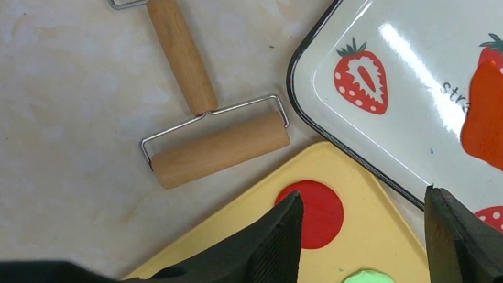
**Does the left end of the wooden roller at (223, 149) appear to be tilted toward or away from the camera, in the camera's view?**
Away

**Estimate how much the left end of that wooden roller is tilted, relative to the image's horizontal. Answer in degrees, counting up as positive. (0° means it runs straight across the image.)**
-21

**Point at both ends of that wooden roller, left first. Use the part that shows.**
(155, 175) and (285, 126)

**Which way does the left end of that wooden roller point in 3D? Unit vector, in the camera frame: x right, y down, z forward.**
(-0.92, 0.37, 0.13)

